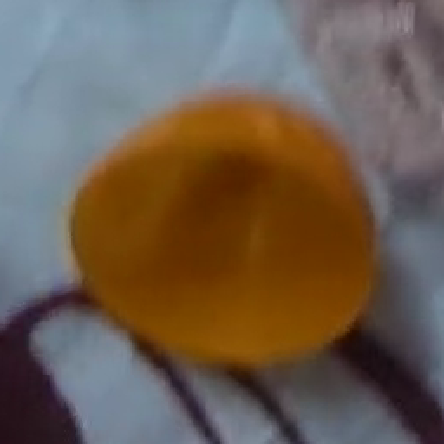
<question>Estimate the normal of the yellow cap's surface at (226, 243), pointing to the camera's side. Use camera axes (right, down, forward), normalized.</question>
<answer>[-0.06, 0.51, -0.86]</answer>
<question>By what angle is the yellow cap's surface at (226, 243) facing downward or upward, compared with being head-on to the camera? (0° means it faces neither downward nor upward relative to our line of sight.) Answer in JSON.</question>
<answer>{"direction": "down", "degrees": 32}</answer>
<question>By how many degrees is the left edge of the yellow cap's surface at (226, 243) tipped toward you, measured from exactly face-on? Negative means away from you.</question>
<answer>-4</answer>
